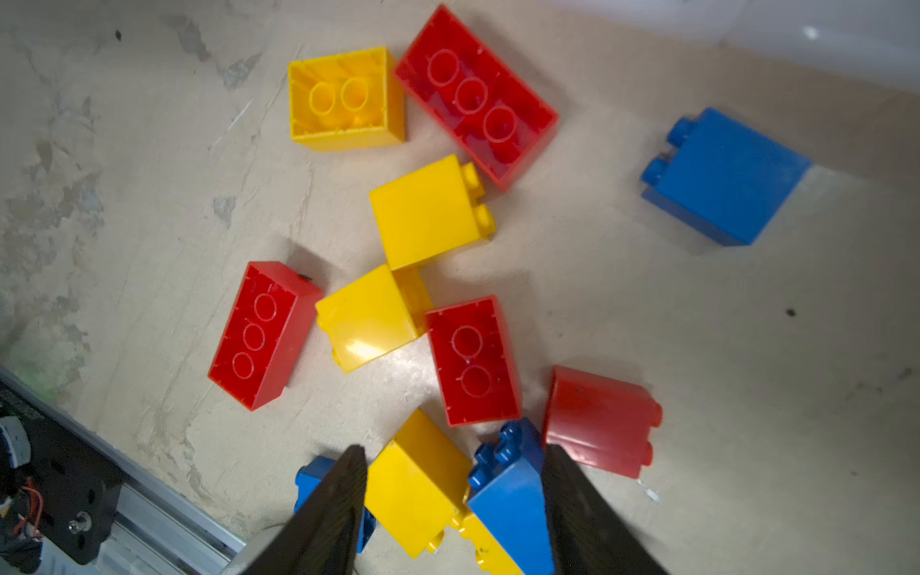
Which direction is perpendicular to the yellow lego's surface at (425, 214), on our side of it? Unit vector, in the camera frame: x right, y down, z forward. [-0.22, 0.09, -0.97]
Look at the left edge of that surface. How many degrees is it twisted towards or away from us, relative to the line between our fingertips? Away from us by 14 deg
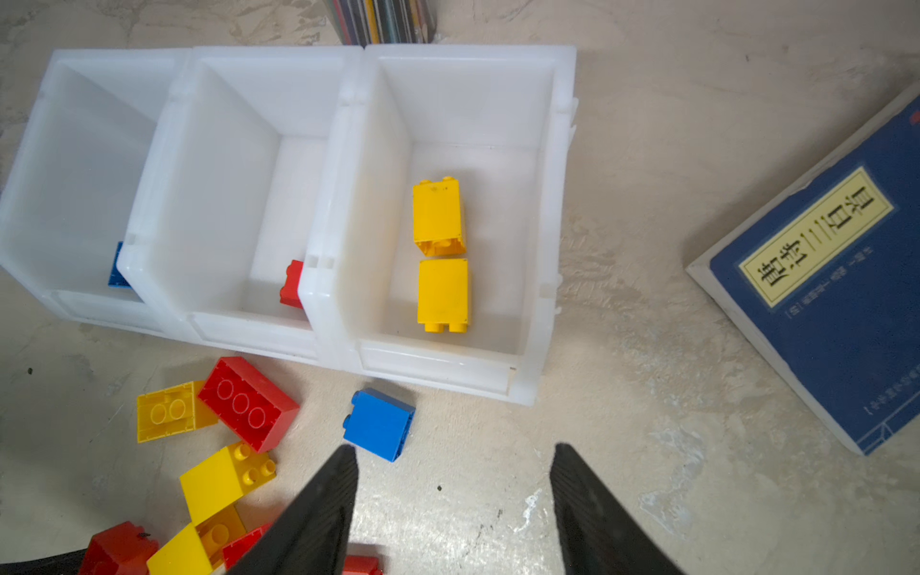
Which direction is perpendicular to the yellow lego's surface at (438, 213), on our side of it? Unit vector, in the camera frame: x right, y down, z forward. [-0.13, -0.20, -0.97]
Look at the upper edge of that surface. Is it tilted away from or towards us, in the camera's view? Away from us
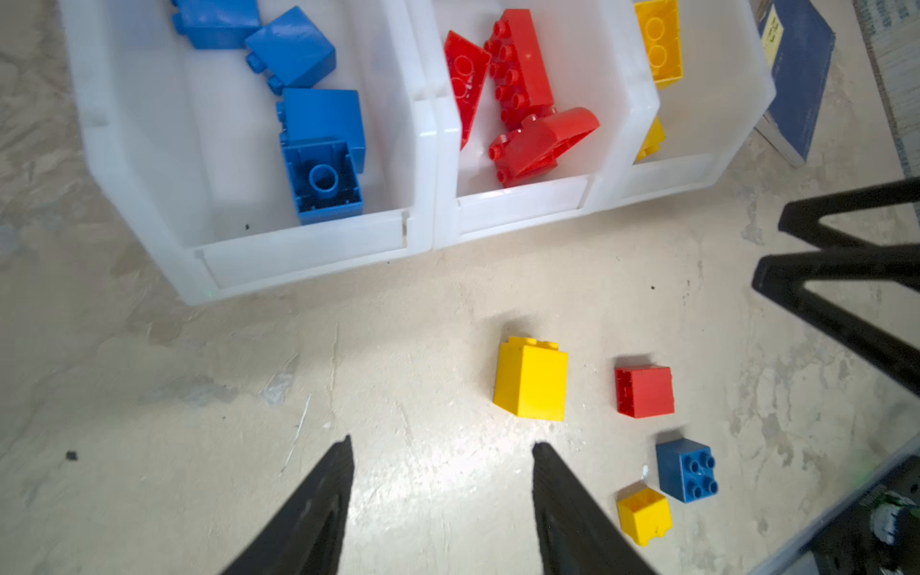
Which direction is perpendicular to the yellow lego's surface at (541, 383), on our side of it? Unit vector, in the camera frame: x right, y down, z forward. [0.34, -0.09, -0.94]
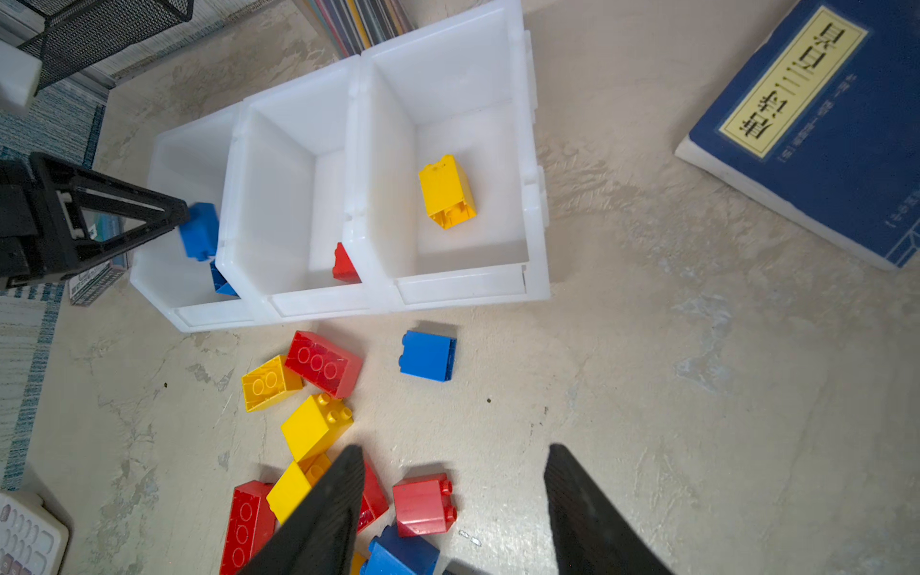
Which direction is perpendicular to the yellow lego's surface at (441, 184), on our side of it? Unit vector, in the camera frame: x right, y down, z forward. [-0.36, -0.18, -0.92]
